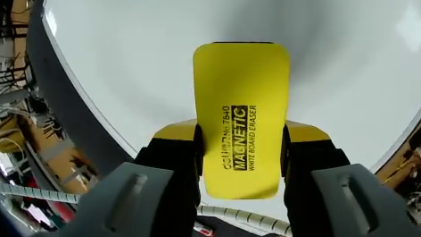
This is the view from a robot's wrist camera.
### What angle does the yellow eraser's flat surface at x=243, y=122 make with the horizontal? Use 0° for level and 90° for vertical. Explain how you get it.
Normal (right, down, forward): [-0.20, 0.38, -0.90]
Up: [-0.24, 0.44, -0.87]
Result: 4°

